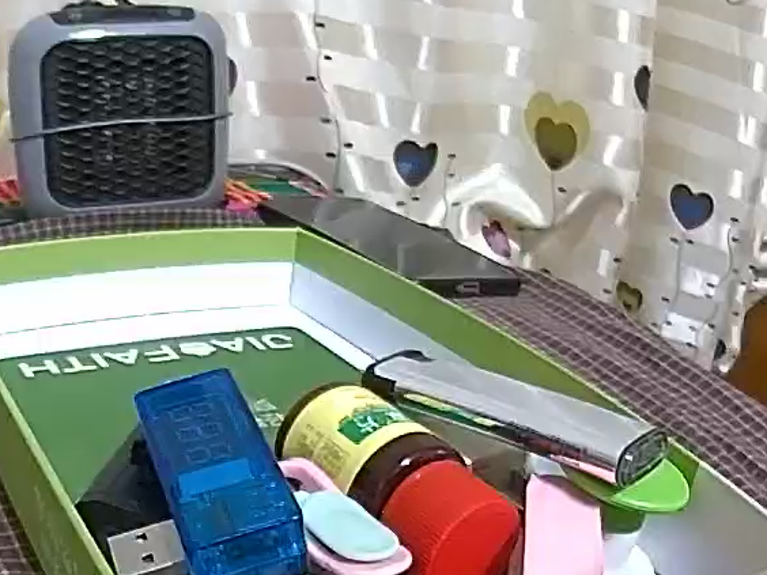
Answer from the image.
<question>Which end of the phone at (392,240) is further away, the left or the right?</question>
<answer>Left.</answer>
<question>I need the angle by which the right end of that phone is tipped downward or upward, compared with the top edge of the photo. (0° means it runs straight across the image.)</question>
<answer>22° down.</answer>
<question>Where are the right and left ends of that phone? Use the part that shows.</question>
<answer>(516,295) and (265,194)</answer>
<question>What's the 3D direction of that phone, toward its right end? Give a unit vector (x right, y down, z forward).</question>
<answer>(0.69, 0.32, -0.65)</answer>
